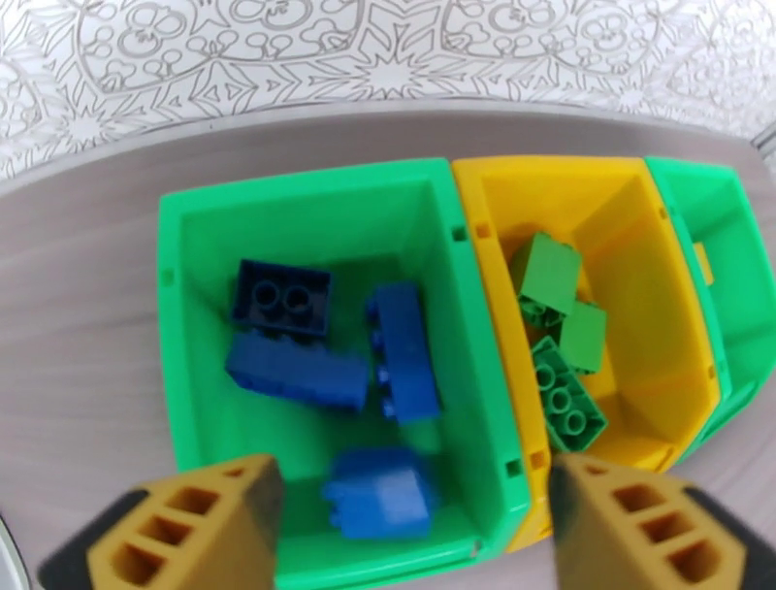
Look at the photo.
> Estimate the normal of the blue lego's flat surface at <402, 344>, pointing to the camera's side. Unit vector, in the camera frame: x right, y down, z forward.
x=0.10, y=-0.25, z=-0.96
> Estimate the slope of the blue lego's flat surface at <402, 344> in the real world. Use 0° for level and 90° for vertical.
2 deg
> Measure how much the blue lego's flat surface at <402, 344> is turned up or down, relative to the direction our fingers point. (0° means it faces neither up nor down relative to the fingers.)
44 deg up
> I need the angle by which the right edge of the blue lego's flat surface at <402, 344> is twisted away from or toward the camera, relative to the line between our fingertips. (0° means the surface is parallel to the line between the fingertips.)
8 deg away
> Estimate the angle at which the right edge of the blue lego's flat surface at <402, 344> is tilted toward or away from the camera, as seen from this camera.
8 deg away
